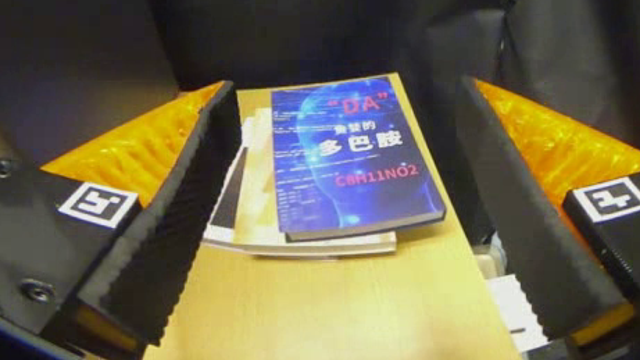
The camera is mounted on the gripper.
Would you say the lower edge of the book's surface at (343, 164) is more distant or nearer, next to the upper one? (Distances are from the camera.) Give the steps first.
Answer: Normal (right, down, forward): (-0.18, -0.56, -0.81)
Result: nearer
